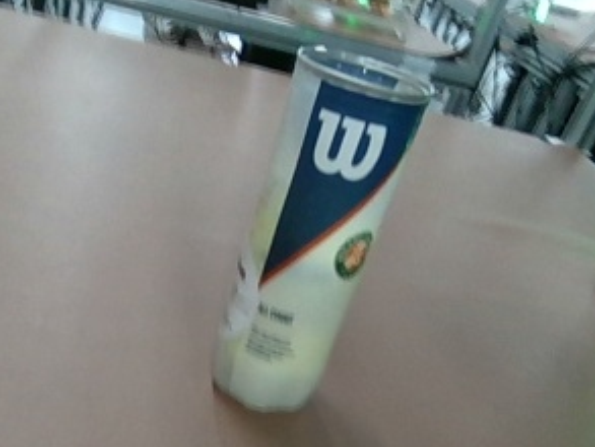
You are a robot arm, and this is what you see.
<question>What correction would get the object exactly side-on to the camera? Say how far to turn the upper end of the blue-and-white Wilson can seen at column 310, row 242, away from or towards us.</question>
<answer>Turn it 23° away from us.</answer>
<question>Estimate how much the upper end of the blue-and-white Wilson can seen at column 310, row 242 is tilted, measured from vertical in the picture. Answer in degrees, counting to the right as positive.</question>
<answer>19</answer>
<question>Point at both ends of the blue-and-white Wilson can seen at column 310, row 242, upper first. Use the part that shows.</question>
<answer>column 371, row 59 and column 254, row 408</answer>
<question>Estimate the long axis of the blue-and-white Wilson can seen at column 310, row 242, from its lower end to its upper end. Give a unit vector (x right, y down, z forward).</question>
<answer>x=0.28, y=-0.89, z=-0.36</answer>
